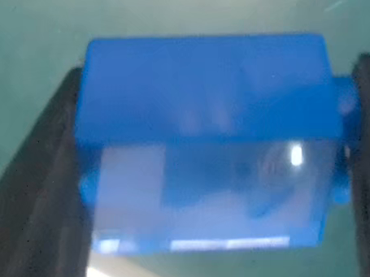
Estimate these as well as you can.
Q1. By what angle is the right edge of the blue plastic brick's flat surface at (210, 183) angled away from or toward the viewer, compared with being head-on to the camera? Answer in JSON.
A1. {"direction": "away", "degrees": 5}

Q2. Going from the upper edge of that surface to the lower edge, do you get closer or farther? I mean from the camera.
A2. farther

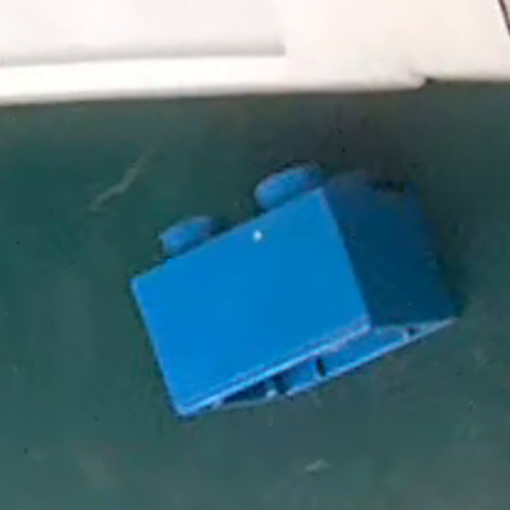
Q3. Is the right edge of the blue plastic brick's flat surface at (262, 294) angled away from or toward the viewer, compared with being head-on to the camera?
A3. toward

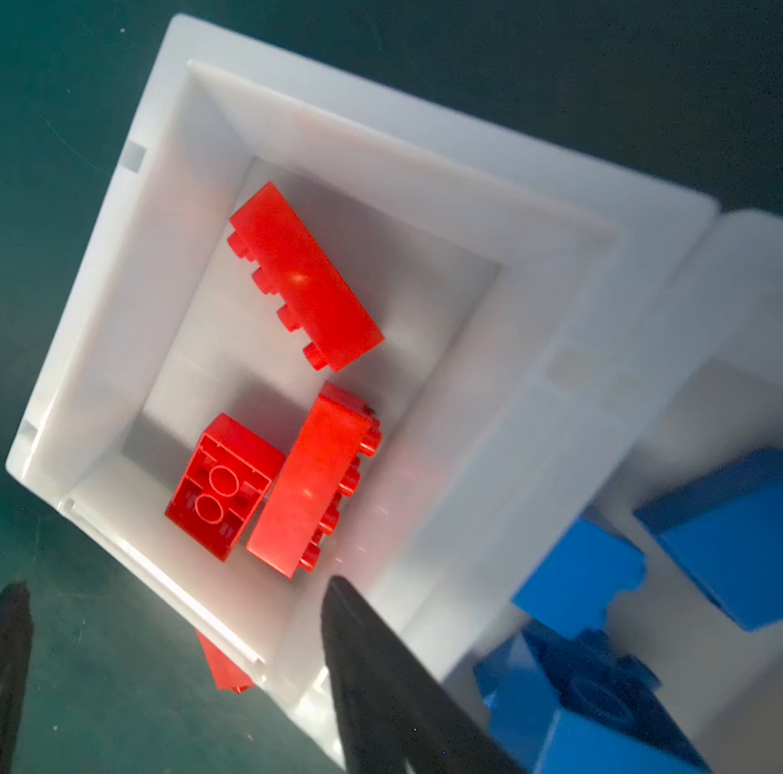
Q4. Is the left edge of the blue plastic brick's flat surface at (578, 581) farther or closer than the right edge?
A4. closer

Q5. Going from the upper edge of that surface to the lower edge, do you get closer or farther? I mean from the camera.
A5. farther

